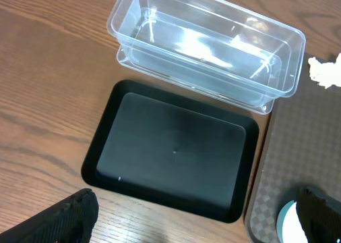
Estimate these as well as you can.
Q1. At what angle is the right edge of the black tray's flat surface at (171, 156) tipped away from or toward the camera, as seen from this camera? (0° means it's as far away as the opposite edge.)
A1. 2° away

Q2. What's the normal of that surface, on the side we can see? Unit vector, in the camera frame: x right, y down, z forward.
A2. (0.03, -0.23, -0.97)

